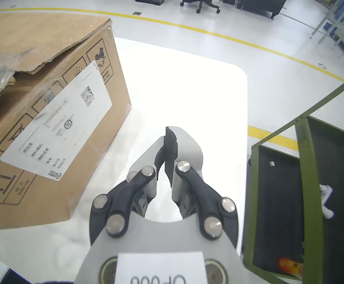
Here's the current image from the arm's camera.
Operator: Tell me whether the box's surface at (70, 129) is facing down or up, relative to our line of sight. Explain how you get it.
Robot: Normal (right, down, forward): [0.95, 0.31, -0.07]
Result: down
